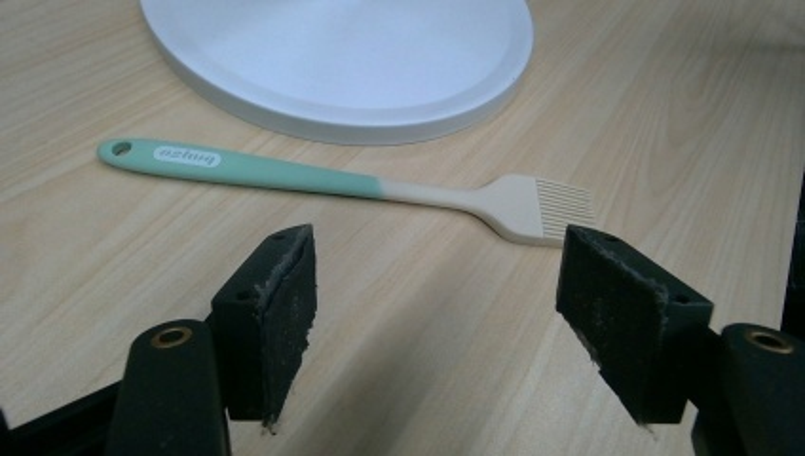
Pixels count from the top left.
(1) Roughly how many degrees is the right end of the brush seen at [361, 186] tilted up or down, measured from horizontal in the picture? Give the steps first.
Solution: Ends: right [594, 219]; left [97, 149]
Result: 8 degrees down
